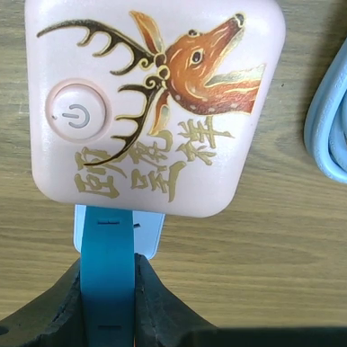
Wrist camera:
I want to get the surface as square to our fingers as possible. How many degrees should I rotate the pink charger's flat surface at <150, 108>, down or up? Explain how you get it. Normal (right, down, forward): [0.07, 0.48, -0.88]
Fingers: [-0.10, -0.68, 0.73]
Result: Turn it 14° down
